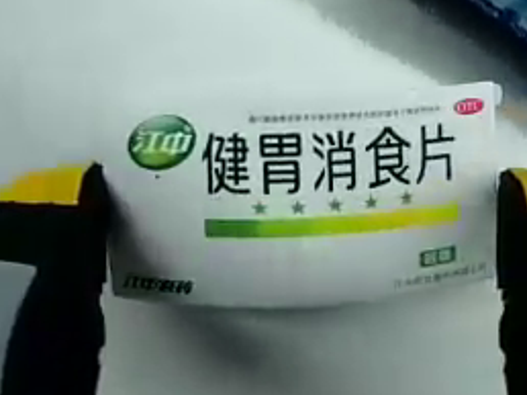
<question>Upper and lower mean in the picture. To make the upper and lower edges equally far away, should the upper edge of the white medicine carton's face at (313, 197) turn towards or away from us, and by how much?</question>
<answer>turn it away from us by 8°</answer>
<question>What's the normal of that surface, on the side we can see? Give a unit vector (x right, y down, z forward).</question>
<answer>(-0.09, 0.13, -0.99)</answer>
